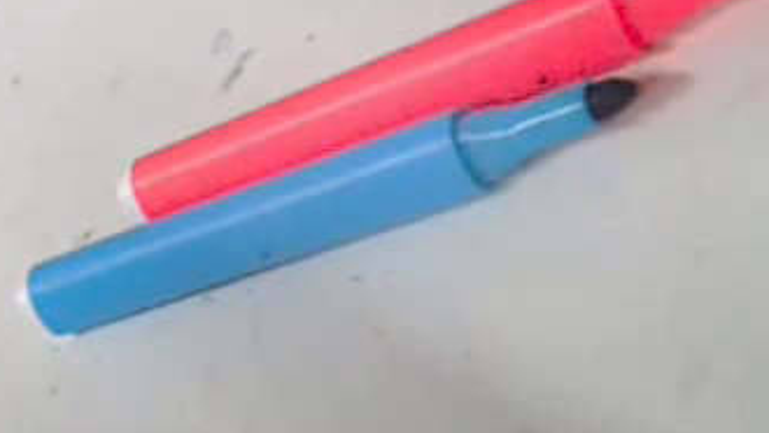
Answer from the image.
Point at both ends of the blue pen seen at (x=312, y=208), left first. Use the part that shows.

(x=32, y=312) and (x=635, y=89)

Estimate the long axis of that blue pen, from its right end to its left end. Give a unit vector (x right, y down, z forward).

x=-0.86, y=0.29, z=0.41

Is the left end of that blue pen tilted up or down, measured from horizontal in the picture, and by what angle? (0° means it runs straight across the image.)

20° down

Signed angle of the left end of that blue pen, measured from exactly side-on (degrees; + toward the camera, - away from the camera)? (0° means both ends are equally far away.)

-27

